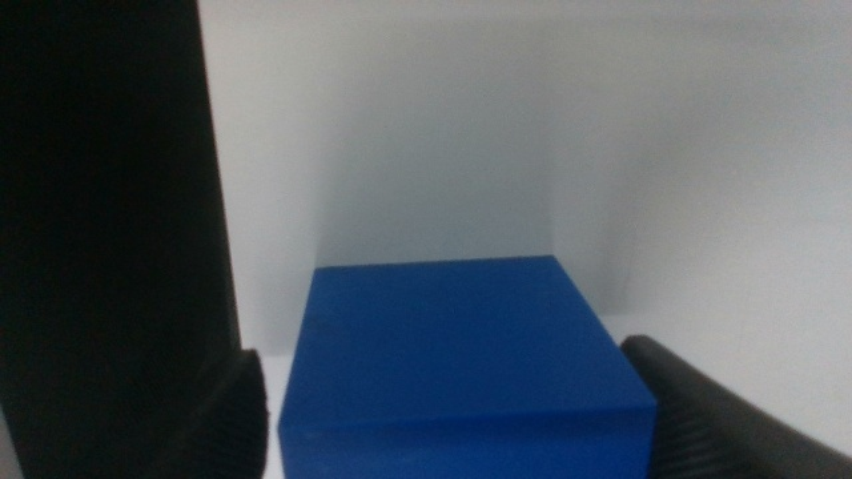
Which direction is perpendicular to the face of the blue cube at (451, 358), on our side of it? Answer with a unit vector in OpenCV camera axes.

[0.00, -0.94, -0.35]

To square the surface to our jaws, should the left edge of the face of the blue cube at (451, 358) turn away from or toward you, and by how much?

turn it away from me by 2 degrees

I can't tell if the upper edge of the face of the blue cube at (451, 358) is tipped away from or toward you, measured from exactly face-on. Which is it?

away

